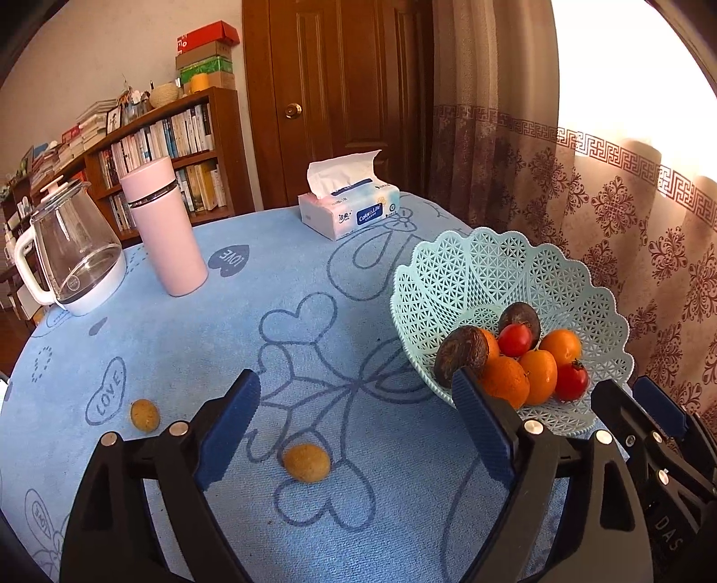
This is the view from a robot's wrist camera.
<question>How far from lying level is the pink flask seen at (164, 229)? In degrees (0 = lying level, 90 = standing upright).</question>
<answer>88 degrees.</answer>
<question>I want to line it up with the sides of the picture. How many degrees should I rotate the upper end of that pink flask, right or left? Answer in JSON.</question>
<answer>{"turn": "right", "degrees": 20}</answer>
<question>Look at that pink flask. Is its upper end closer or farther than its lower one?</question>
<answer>Closer.</answer>
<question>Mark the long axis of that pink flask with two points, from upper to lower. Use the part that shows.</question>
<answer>(144, 164) and (190, 292)</answer>
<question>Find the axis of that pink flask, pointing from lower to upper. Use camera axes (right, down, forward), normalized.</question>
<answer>x=-0.04, y=-0.78, z=-0.63</answer>
